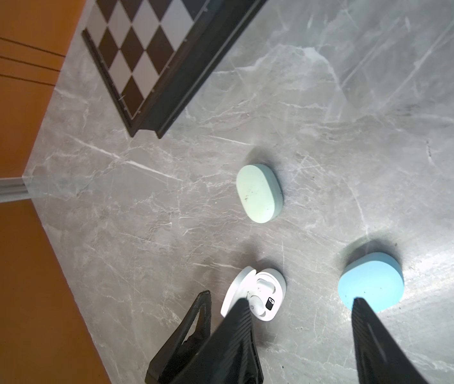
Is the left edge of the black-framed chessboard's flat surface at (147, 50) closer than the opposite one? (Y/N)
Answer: N
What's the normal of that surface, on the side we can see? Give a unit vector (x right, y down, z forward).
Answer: x=-0.68, y=0.16, z=-0.72
